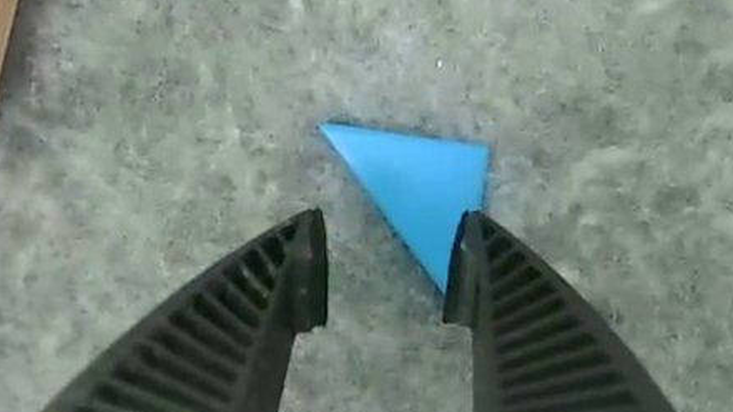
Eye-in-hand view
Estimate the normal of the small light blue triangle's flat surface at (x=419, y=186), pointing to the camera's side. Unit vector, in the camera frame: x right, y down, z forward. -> x=-0.06, y=0.14, z=-0.99
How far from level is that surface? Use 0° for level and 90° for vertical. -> 12 degrees
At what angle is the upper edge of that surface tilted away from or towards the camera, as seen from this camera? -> Towards by 7 degrees
